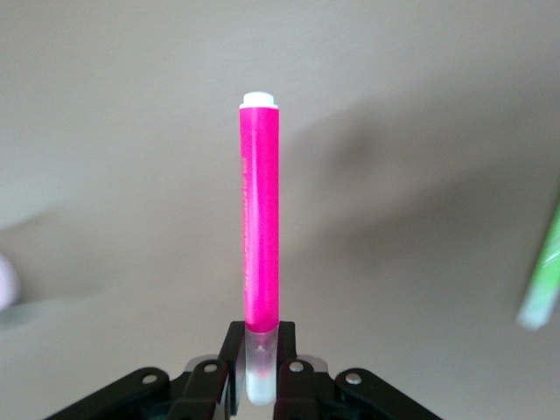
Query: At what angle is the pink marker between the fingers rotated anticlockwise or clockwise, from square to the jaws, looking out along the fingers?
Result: 1° clockwise
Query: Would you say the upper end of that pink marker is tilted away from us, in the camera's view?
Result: nope
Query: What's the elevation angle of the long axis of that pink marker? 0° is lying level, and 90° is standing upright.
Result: 13°
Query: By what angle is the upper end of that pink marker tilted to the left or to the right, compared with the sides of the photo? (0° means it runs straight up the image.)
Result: 0°
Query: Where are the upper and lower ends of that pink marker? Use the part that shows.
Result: (260, 92) and (262, 404)
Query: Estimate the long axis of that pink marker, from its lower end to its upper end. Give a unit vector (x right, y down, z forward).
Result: x=0.00, y=-0.99, z=-0.10
